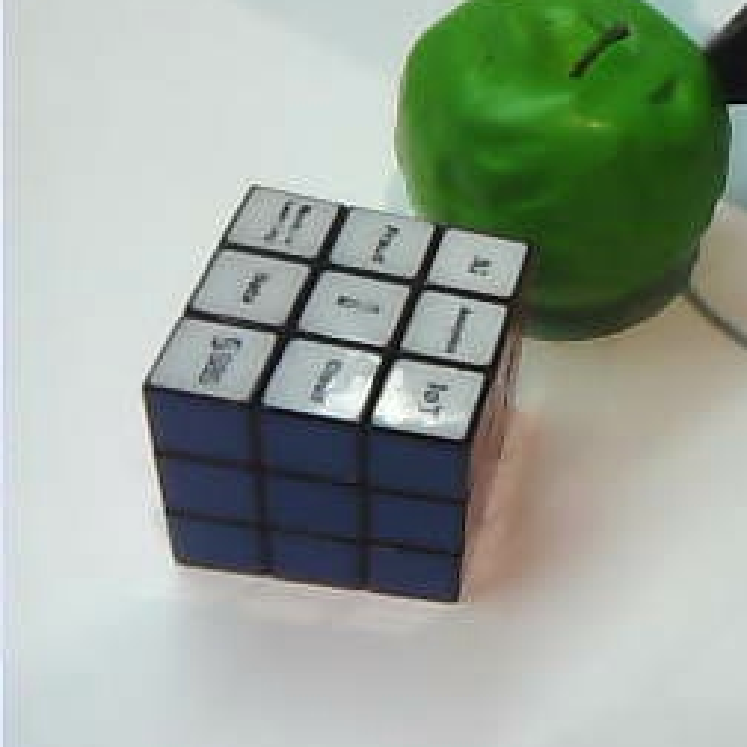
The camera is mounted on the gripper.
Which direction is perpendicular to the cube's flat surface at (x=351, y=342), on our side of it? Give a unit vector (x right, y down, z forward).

x=0.00, y=-0.64, z=-0.77

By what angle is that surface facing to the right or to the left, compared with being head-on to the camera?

1° left

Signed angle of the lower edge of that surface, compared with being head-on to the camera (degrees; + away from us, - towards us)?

-41

